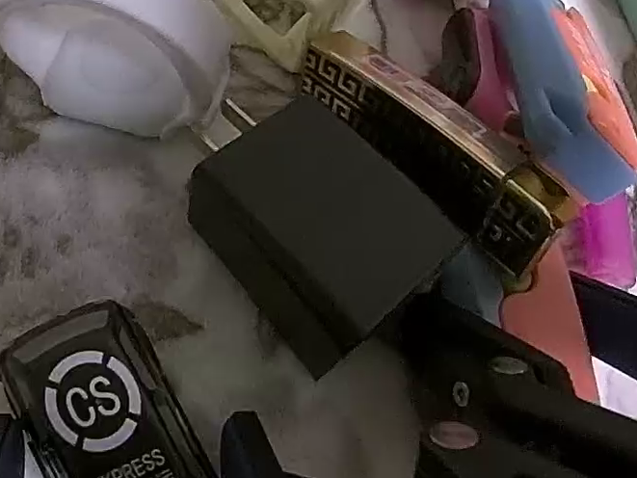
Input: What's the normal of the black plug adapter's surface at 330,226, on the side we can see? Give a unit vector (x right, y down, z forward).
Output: [0.20, -0.47, -0.86]
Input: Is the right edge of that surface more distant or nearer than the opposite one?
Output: more distant
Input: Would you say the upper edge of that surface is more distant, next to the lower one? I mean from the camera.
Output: yes
